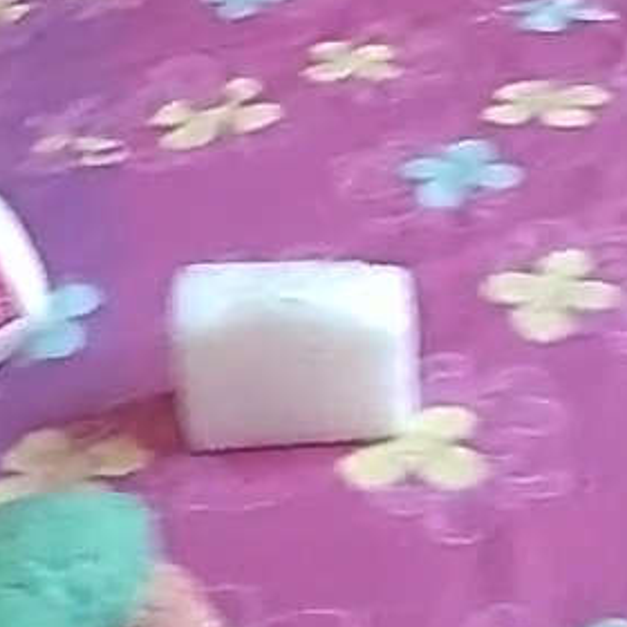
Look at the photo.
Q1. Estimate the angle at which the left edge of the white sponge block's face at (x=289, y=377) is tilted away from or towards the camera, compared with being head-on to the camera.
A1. towards by 1 degree

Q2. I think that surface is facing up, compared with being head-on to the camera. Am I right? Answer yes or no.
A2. no

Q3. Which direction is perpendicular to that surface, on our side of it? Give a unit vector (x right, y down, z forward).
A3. [0.03, 0.45, -0.89]

